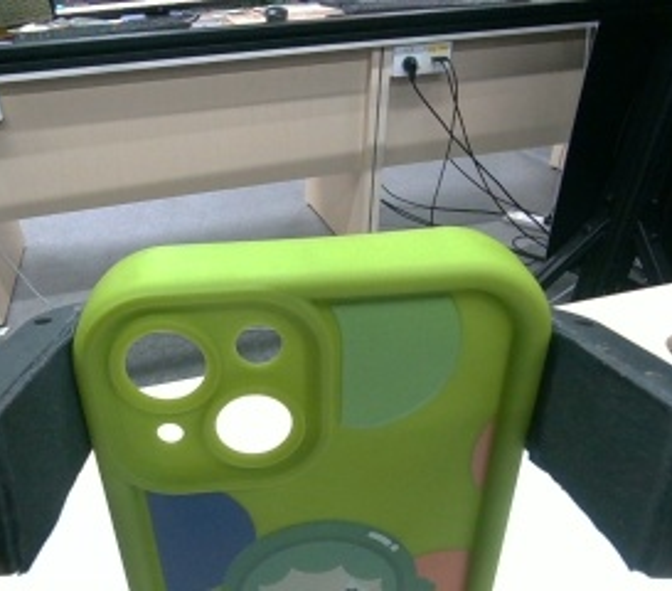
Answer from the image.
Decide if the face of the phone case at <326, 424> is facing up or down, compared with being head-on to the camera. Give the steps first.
Normal (right, down, forward): (0.17, 0.35, -0.92)
Result: down
